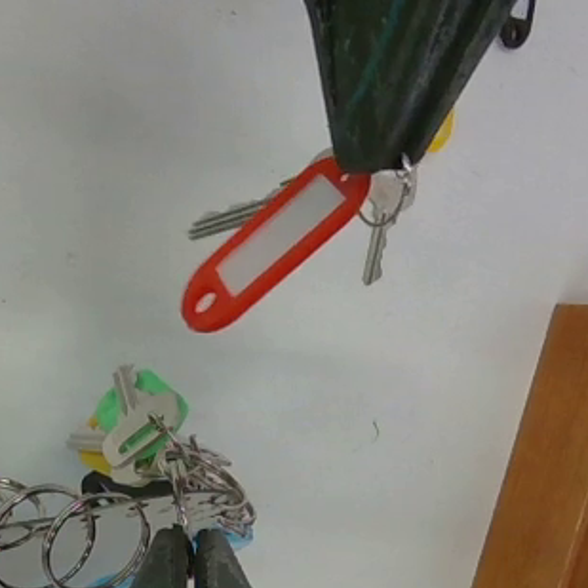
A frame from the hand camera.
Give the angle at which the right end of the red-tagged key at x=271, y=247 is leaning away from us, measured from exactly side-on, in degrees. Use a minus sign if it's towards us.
-1
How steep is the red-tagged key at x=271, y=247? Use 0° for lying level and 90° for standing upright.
24°
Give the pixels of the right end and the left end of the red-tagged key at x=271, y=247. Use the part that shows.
x=359, y=165 and x=189, y=323
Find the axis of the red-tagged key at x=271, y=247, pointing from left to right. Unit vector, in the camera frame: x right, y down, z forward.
(0.75, -0.66, -0.04)
